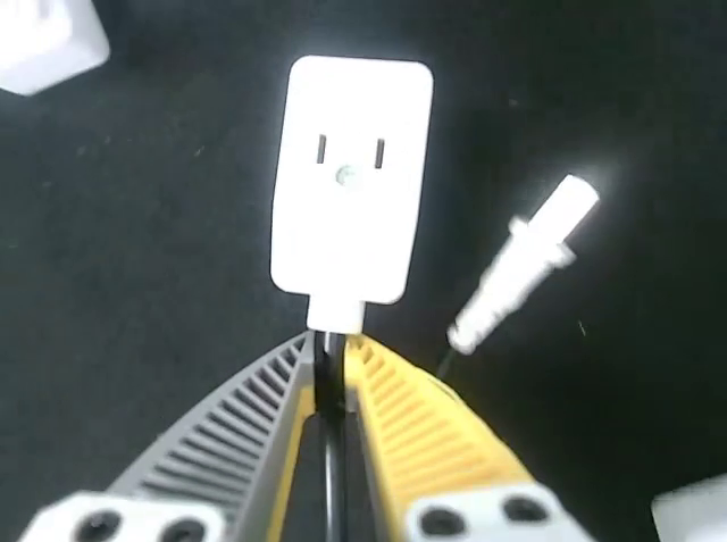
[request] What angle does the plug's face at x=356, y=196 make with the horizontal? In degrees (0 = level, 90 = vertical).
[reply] 6°.
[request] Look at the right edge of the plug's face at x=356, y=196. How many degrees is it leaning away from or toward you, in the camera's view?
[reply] Away by 3°.
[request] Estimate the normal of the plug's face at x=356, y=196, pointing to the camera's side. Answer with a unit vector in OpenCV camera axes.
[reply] (0.06, 0.09, -0.99)
